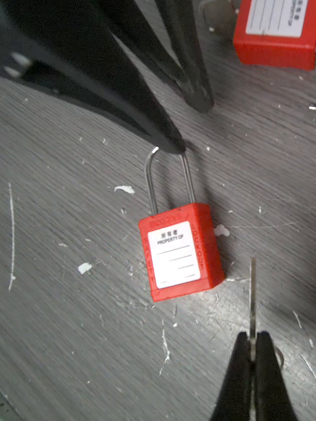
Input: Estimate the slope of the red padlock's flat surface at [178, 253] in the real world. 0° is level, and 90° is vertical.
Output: 1 degree
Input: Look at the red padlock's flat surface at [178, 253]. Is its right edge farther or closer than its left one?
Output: Closer
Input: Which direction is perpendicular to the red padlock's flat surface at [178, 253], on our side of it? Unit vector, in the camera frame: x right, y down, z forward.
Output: [-0.56, -0.04, -0.83]
